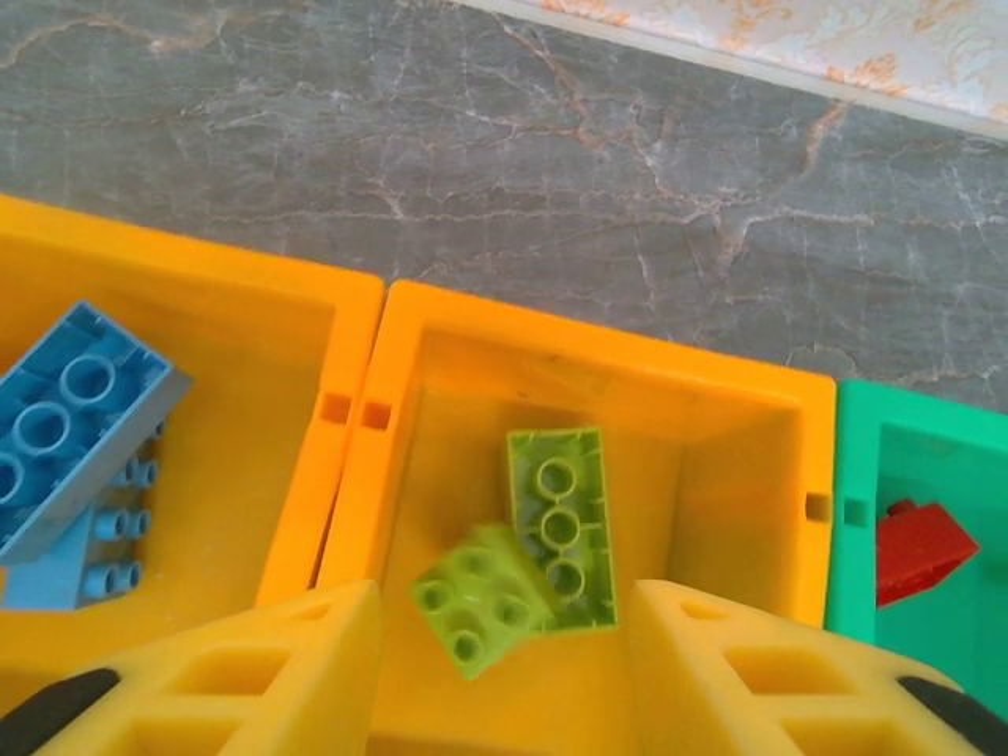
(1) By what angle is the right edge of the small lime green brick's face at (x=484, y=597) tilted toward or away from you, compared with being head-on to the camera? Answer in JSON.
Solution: {"direction": "none", "degrees": 0}
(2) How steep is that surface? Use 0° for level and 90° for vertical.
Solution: 8°
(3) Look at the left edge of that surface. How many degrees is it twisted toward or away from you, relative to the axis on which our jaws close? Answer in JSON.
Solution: {"direction": "toward", "degrees": 3}
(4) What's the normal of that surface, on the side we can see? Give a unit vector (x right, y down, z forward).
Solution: x=0.03, y=-0.33, z=-0.94
